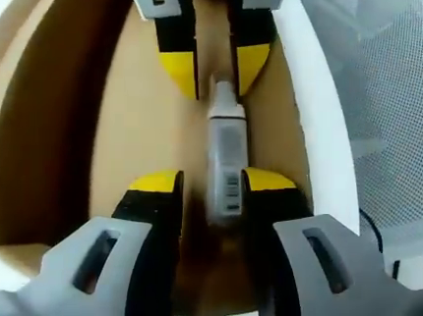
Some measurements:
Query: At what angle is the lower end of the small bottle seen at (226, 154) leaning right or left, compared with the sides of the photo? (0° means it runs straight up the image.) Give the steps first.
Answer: Ends: lower (226, 226); upper (225, 80)
Result: 1° right
